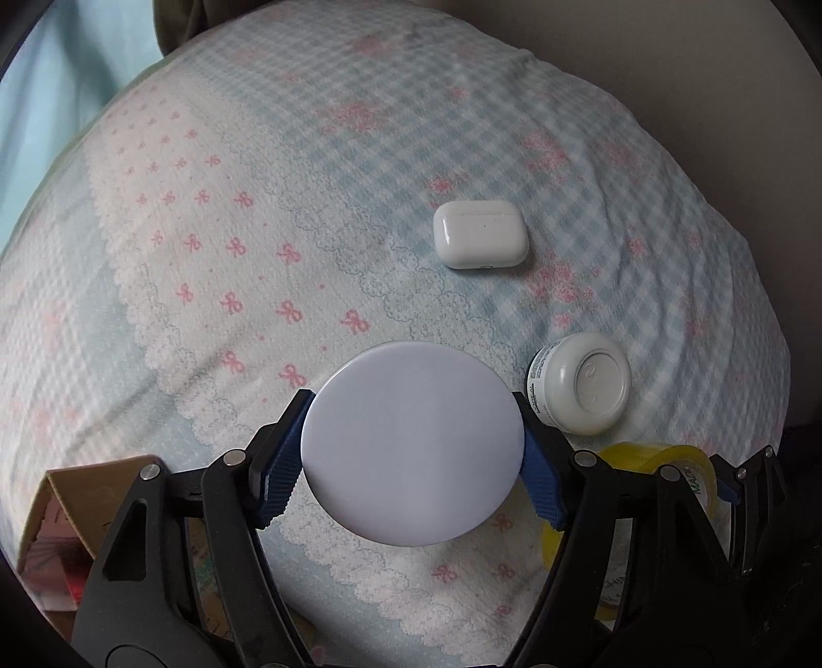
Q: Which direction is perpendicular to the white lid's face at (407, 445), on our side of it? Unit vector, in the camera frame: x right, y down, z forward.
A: (0.05, -0.17, -0.98)
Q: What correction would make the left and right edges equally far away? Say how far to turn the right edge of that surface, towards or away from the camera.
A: Turn it towards the camera by 2°.
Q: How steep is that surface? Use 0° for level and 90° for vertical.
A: 6°.
